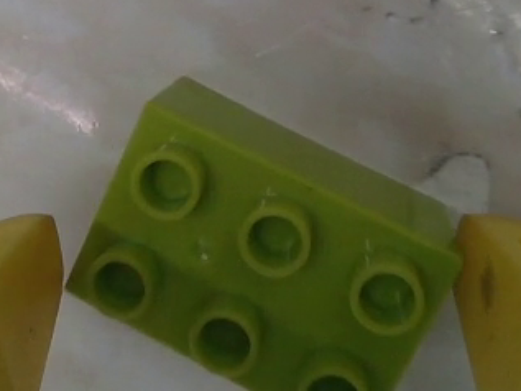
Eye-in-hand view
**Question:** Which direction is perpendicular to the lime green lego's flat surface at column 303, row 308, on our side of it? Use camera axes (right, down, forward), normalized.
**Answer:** (-0.12, 0.37, -0.92)

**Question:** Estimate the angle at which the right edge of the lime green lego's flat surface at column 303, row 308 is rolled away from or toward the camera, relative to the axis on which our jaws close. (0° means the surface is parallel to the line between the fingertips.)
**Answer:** 8° toward

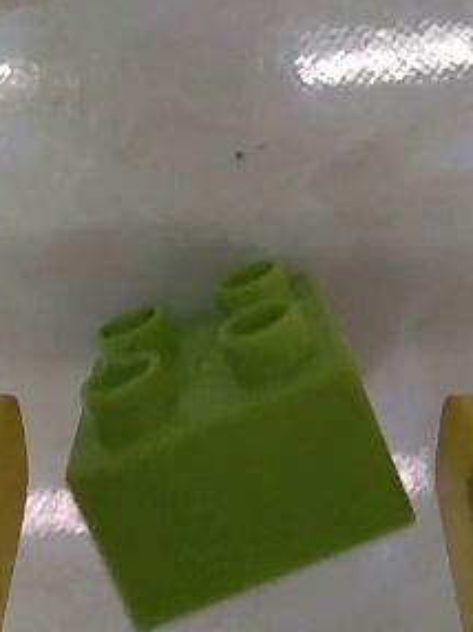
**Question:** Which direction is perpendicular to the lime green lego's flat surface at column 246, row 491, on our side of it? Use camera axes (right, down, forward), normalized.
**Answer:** (0.06, 0.31, -0.95)

